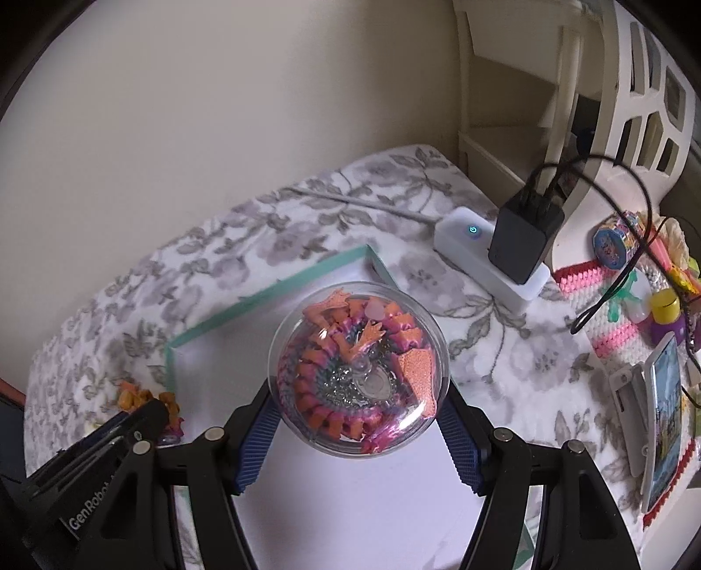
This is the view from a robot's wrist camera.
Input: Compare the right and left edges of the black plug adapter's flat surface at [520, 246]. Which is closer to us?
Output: the right edge
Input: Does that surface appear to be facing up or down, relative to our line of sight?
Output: down
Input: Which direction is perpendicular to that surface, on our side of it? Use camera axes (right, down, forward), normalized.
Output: [-0.75, 0.64, -0.19]
